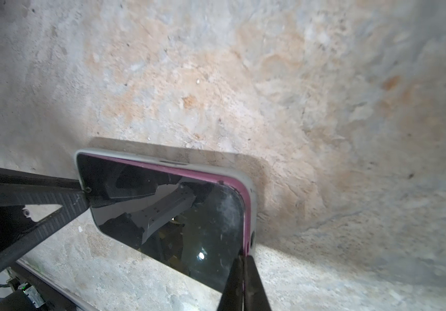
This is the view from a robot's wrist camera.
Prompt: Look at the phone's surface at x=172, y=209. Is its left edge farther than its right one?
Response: Yes.

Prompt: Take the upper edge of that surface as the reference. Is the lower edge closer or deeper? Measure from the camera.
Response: Deeper.

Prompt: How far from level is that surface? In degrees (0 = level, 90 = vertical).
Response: 1 degree.

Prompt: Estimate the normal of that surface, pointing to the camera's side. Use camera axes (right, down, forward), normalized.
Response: [-0.47, 0.24, -0.85]

